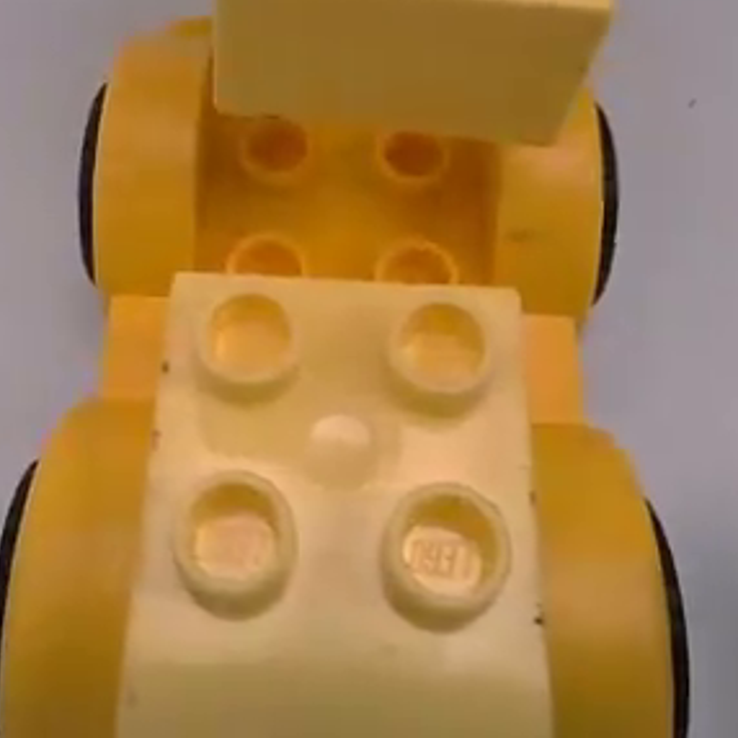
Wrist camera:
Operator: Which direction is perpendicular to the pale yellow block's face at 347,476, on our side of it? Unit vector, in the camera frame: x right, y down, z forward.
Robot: (0.06, -0.37, -0.93)
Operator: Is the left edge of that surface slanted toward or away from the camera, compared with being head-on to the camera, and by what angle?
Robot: Toward the camera by 2 degrees.
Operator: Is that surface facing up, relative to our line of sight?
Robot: Yep.
